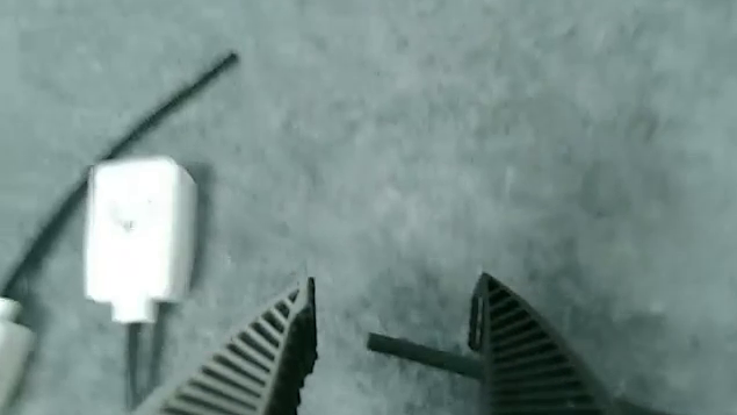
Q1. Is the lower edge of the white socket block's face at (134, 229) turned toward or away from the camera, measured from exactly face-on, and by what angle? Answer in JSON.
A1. {"direction": "toward", "degrees": 16}

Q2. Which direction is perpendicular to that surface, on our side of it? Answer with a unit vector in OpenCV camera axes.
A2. (-0.02, -0.29, -0.96)

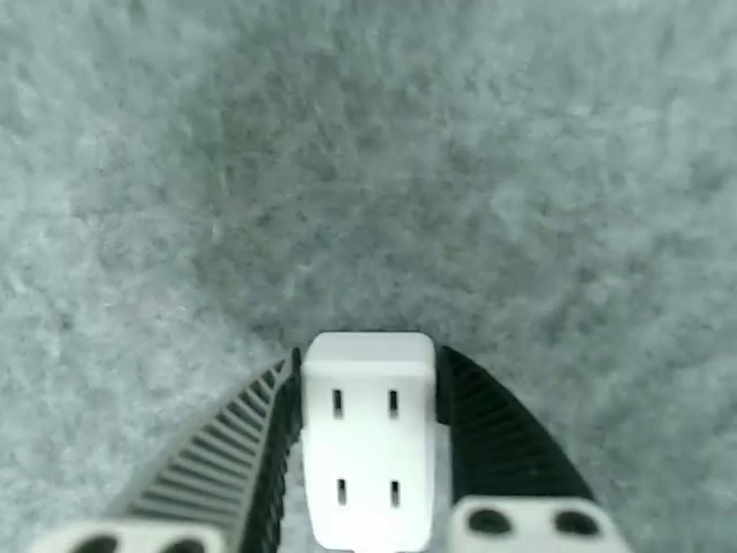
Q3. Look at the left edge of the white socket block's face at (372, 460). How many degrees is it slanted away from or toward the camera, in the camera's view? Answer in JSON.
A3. {"direction": "away", "degrees": 5}

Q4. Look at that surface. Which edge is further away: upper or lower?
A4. the lower edge

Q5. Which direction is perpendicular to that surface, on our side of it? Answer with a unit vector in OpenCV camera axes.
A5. (-0.08, 0.31, -0.95)

